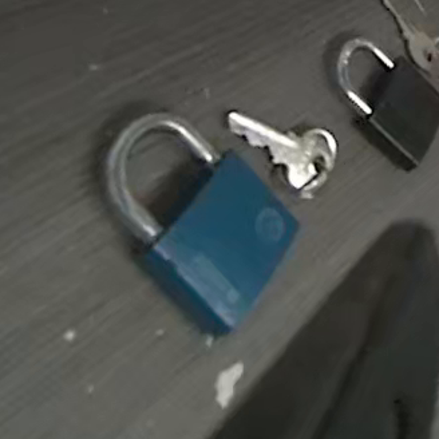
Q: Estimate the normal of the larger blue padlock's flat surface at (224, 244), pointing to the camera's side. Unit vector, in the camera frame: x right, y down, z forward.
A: x=0.51, y=-0.21, z=-0.84
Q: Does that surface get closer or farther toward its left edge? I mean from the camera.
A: closer
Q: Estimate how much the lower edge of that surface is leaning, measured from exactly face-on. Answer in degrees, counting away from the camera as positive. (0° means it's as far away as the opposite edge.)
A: -13
